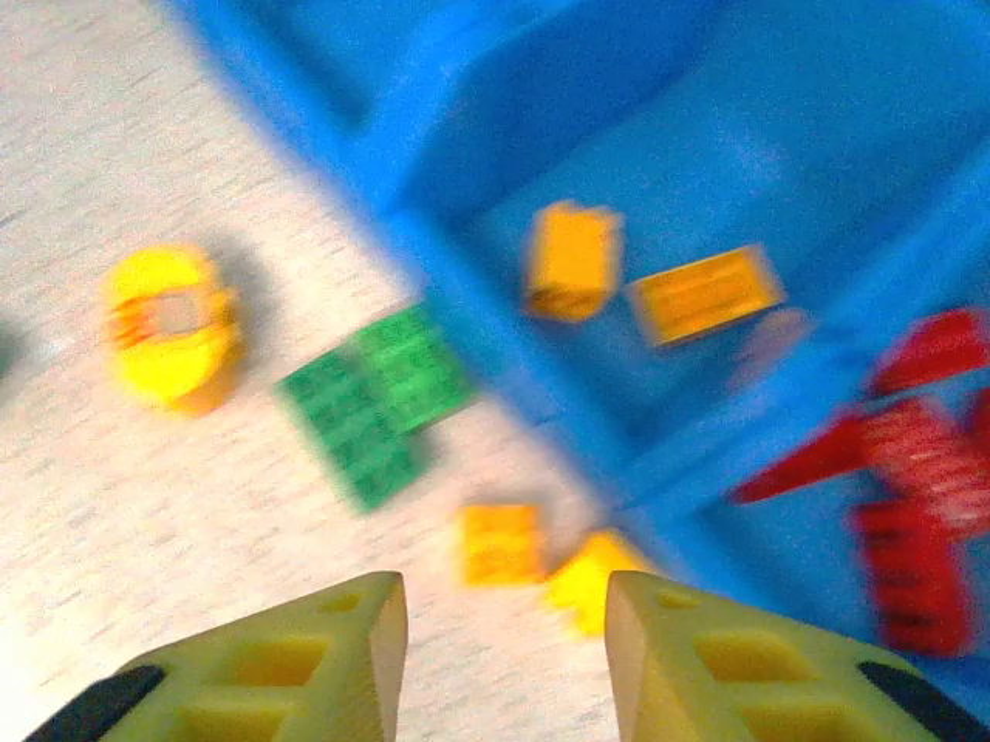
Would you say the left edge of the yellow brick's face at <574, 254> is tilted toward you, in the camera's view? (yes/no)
yes
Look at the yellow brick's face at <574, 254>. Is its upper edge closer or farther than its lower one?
farther
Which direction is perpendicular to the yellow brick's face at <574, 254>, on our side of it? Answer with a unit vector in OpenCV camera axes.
(0.13, -0.24, -0.96)
